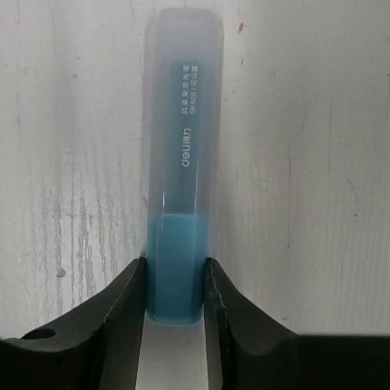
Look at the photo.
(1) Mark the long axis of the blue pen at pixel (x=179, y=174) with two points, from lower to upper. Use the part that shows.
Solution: (x=172, y=323) and (x=186, y=9)
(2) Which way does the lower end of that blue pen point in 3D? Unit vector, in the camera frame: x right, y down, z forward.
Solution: [-0.05, 1.00, -0.05]
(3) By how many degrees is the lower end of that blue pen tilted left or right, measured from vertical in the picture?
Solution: Left by 3 degrees
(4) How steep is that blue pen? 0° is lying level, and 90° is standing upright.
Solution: 5 degrees
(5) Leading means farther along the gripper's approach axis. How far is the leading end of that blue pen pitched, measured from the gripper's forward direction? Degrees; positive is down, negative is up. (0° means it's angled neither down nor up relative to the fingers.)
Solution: -42
